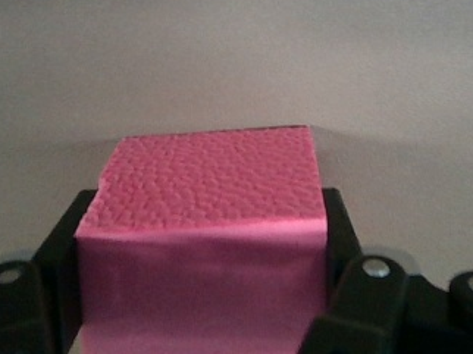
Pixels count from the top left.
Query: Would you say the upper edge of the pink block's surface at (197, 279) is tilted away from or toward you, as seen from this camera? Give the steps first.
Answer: Normal (right, down, forward): (0.02, 0.44, -0.90)
Result: toward
